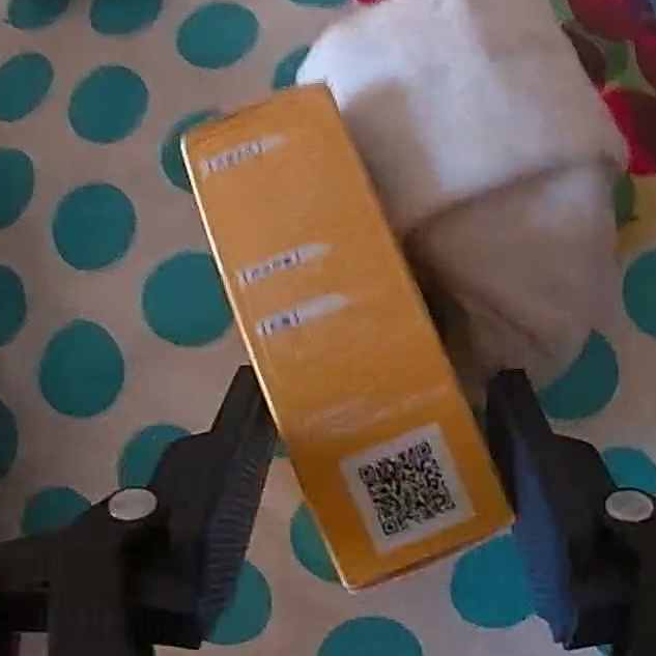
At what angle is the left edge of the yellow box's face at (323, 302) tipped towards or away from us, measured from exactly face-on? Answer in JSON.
{"direction": "away", "degrees": 7}
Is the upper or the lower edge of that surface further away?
upper
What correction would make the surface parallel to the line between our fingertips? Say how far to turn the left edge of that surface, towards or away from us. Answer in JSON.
{"turn": "towards", "degrees": 3}
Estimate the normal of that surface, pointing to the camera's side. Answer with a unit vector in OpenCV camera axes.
(-0.12, -0.11, -0.99)
